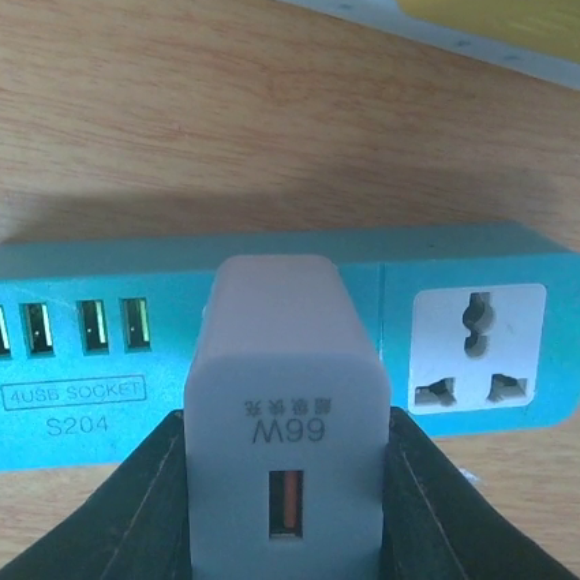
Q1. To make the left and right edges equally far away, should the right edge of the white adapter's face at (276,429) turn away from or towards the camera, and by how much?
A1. turn it towards the camera by 2 degrees

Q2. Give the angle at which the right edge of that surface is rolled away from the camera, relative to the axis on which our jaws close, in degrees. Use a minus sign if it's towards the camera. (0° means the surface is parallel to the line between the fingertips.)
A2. 3

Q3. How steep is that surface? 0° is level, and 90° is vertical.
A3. 4 degrees

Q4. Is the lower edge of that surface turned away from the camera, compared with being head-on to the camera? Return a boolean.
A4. true

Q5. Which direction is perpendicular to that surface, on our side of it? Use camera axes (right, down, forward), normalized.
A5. x=0.06, y=0.31, z=-0.95

